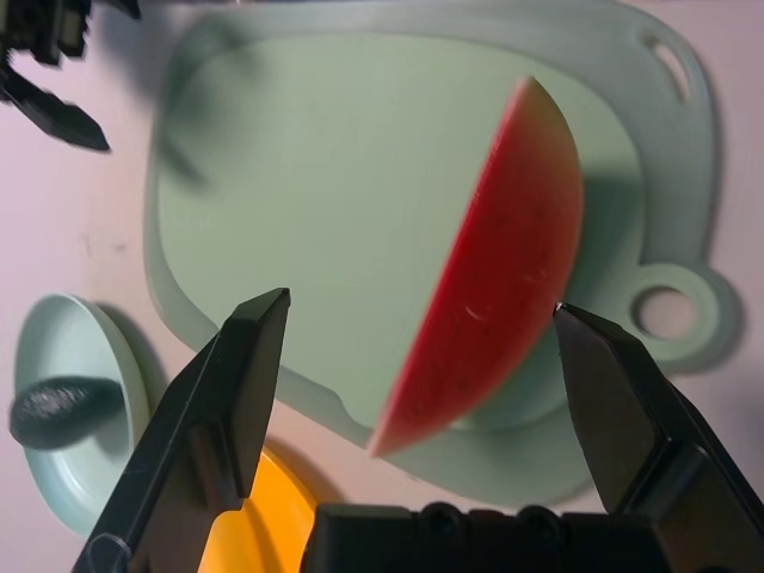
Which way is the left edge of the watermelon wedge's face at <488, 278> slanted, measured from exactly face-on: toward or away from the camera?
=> Toward.
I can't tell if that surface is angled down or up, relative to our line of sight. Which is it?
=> Down.
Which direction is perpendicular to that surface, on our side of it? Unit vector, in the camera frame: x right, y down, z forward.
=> [0.46, 0.41, -0.79]
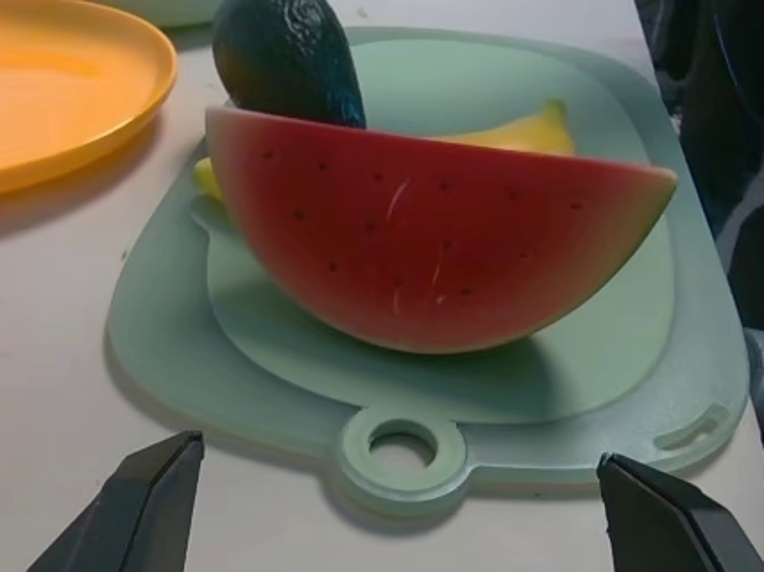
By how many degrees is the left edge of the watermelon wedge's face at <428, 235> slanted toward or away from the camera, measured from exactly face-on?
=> Away by 13 degrees.
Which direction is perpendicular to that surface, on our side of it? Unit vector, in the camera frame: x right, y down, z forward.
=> [-0.29, 0.23, -0.93]
